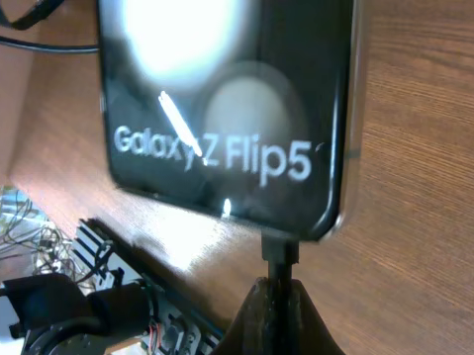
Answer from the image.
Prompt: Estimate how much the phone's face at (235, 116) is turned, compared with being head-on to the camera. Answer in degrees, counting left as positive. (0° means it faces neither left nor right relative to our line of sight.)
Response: 41

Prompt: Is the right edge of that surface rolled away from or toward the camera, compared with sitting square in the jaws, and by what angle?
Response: toward the camera by 32°

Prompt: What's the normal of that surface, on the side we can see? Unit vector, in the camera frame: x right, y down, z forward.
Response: [-0.65, 0.14, -0.75]

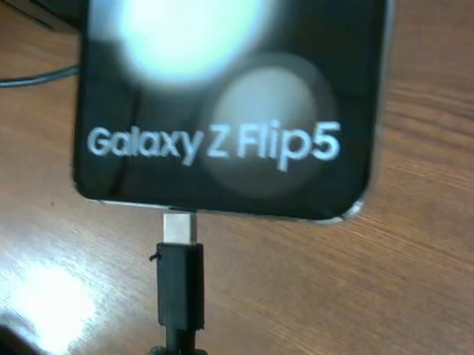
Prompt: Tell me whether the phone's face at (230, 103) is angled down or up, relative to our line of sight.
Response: up

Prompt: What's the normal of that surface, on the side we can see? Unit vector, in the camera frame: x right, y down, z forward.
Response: [-0.37, -0.11, -0.92]

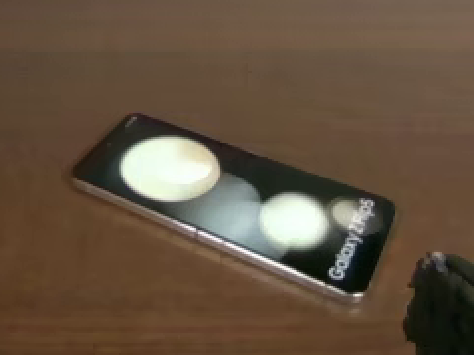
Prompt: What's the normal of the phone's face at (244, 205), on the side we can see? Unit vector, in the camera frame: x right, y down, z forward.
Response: [0.06, -0.76, -0.65]

